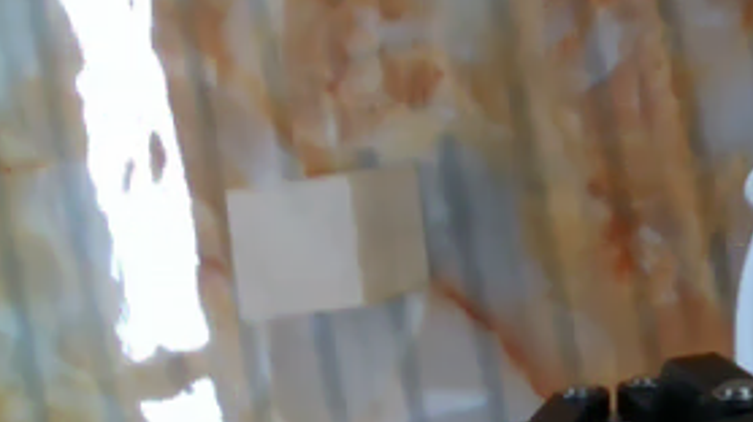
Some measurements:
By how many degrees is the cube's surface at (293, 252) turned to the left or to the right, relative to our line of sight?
left by 34°

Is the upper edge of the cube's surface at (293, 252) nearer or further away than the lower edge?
nearer

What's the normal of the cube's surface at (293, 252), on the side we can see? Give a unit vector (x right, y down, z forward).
[-0.50, 0.14, -0.86]

